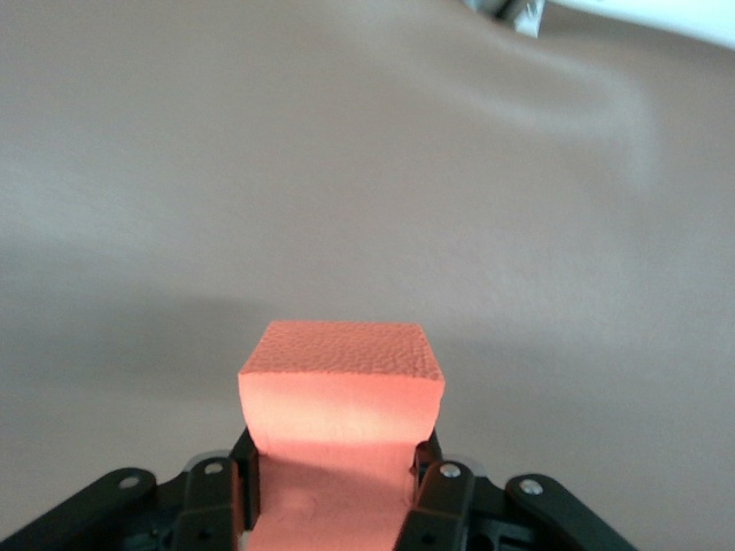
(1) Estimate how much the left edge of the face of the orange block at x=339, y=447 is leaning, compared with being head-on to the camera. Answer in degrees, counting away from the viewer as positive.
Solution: -1
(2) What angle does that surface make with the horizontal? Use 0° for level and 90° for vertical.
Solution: 8°
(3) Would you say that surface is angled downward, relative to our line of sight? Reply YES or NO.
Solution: YES
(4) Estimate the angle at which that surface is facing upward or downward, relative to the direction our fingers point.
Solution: 3° downward
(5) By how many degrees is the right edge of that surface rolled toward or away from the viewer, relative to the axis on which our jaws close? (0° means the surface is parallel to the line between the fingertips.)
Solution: 5° away from the viewer
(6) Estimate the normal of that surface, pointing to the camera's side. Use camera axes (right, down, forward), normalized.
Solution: x=0.08, y=0.12, z=-0.99
